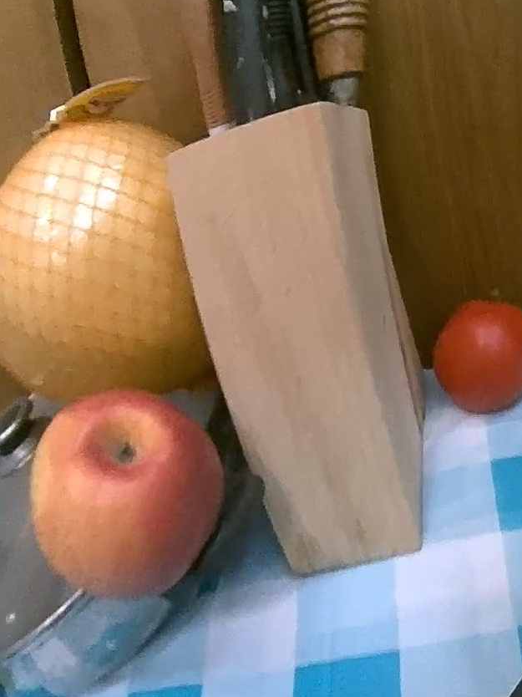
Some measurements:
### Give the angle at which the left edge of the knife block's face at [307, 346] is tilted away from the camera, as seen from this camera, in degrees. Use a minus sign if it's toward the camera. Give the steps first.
Normal (right, down, forward): [-0.25, 0.31, -0.92]
Result: 11

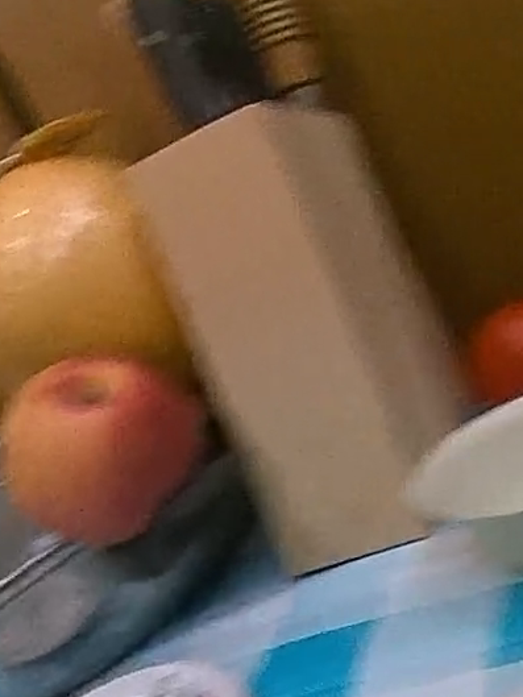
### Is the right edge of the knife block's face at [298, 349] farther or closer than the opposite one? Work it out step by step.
Normal (right, down, forward): [-0.38, 0.13, -0.92]
Result: Closer

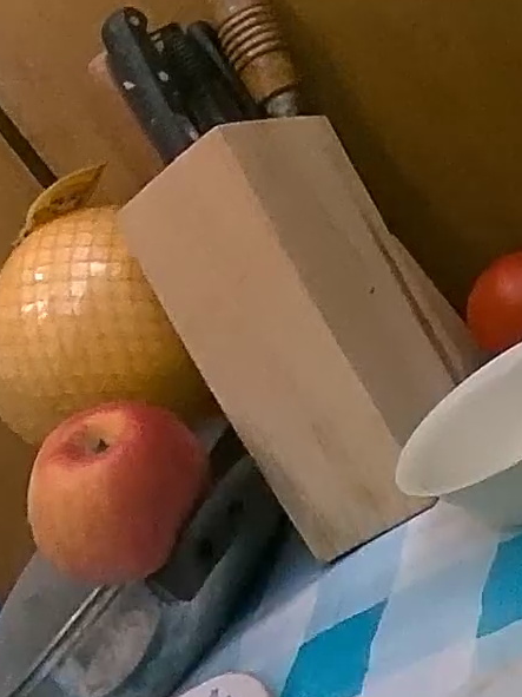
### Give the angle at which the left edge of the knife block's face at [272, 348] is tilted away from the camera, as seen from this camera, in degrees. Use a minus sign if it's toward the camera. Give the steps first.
Normal (right, down, forward): [-0.45, 0.23, -0.86]
Result: 27

